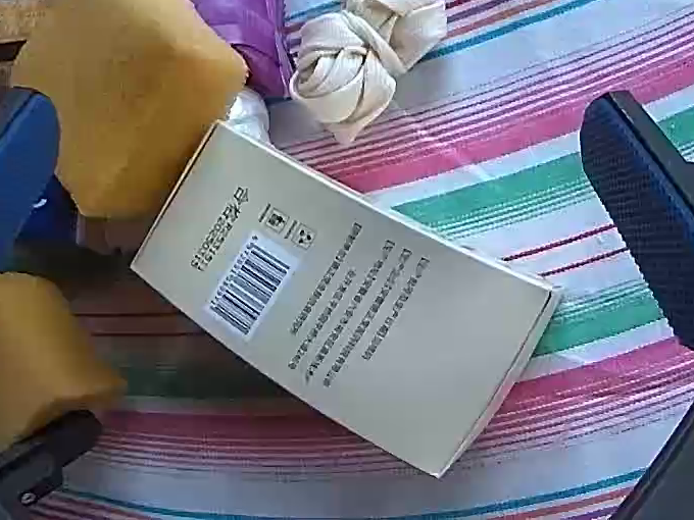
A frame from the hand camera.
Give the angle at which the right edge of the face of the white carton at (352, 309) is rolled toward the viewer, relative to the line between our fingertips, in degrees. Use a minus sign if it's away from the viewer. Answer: 23
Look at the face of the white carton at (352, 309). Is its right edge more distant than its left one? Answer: no
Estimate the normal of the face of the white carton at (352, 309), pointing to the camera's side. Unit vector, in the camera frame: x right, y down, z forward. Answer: (-0.35, -0.08, -0.93)
